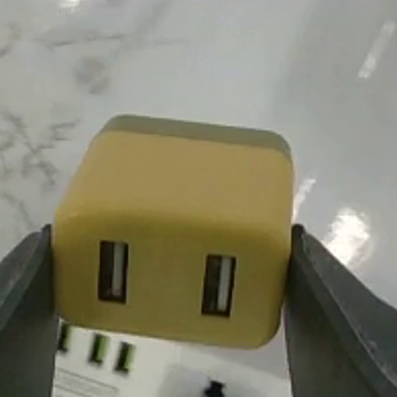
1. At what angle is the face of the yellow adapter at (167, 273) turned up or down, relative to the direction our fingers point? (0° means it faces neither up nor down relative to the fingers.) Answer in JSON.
{"direction": "up", "degrees": 29}
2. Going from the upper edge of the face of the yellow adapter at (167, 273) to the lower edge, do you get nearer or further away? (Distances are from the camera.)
Further away
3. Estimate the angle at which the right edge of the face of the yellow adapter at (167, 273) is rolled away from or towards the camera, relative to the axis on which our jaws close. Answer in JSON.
{"direction": "towards", "degrees": 7}
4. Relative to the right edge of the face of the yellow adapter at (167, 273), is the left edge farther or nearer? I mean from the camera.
Farther
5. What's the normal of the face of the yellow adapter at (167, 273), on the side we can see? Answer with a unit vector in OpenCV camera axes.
[-0.09, 0.42, -0.90]
